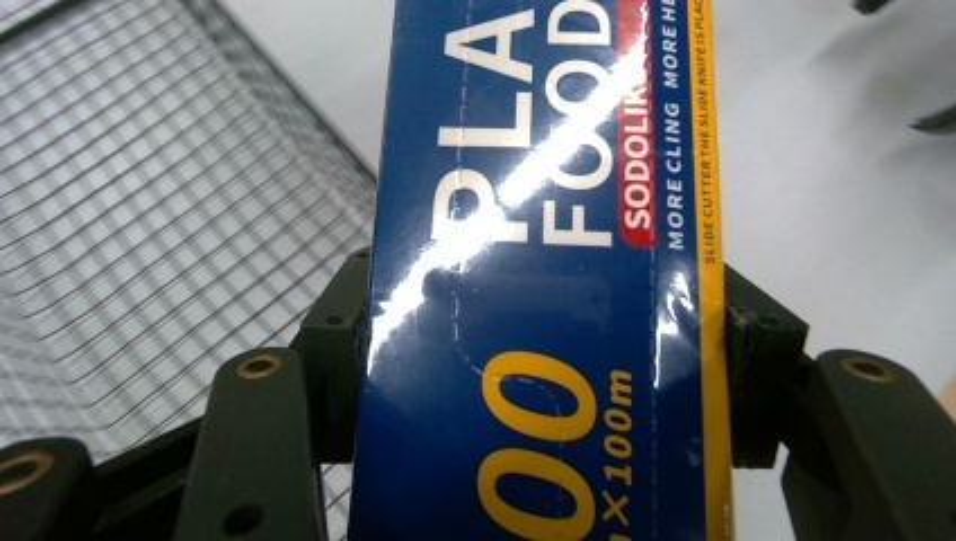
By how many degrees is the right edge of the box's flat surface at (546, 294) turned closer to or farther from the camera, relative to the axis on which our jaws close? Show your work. Normal (right, down, forward): [-0.08, -0.20, -0.98]
Line between the fingertips: [1.00, 0.00, 0.00]
Result: Closer to the camera by 4°
